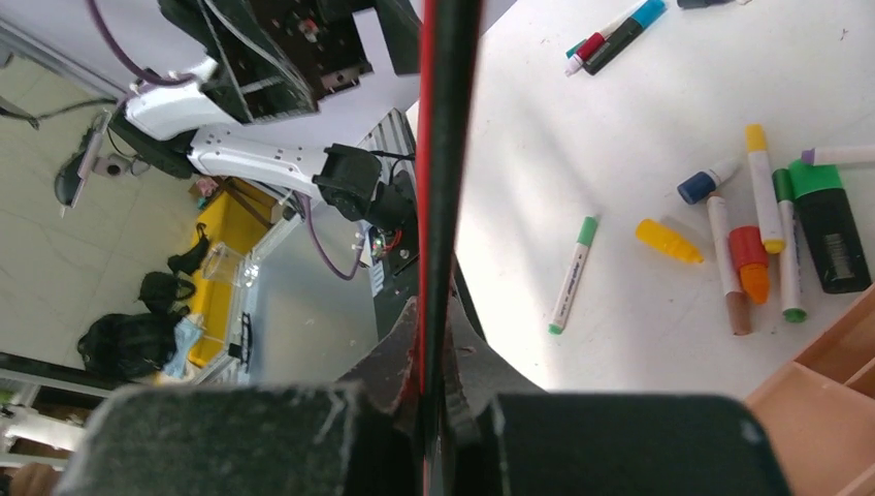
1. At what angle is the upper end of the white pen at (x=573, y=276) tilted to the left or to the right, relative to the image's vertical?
18 deg right
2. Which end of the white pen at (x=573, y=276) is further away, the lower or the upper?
upper
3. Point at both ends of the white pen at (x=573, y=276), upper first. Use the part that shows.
(x=592, y=217) and (x=554, y=334)
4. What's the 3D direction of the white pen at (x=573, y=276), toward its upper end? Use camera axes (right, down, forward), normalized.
x=0.37, y=-0.90, z=0.24
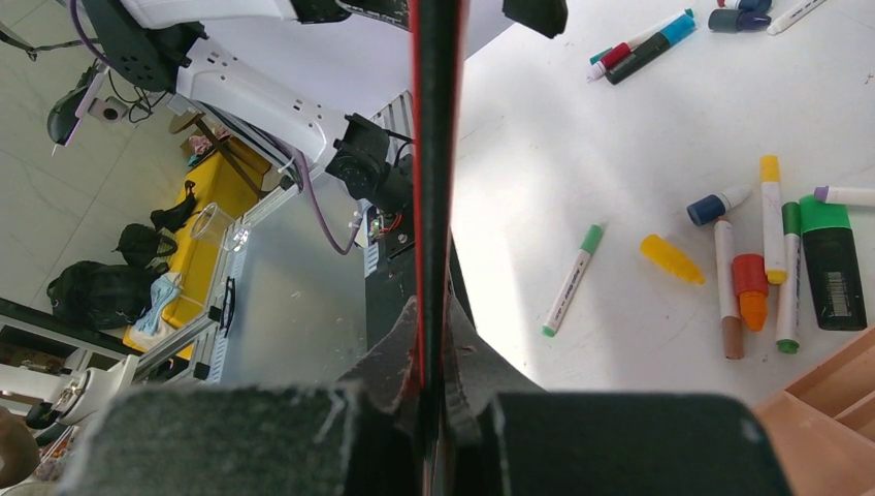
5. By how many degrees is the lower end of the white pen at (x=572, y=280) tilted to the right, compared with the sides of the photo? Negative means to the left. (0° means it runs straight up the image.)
-25
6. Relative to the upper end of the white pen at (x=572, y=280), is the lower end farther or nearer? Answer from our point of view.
nearer
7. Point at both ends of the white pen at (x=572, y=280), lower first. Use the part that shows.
(x=546, y=336) and (x=599, y=224)
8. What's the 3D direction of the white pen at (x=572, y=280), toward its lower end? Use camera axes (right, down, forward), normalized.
x=-0.48, y=0.85, z=-0.23
